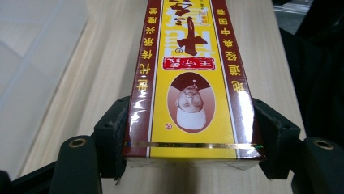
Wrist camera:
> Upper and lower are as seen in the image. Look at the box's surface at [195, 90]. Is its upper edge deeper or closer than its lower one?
deeper
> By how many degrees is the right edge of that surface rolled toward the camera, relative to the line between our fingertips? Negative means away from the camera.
-1
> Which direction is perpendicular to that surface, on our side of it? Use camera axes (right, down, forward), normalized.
[0.02, -0.51, -0.86]
